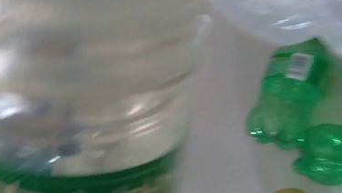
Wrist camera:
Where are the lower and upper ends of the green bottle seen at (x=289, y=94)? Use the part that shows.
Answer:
(x=268, y=145) and (x=312, y=39)
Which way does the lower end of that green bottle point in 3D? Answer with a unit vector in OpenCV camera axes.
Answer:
x=-0.37, y=0.90, z=-0.22
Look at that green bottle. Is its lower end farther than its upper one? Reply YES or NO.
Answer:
NO
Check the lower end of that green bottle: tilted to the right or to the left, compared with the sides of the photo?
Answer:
to the left
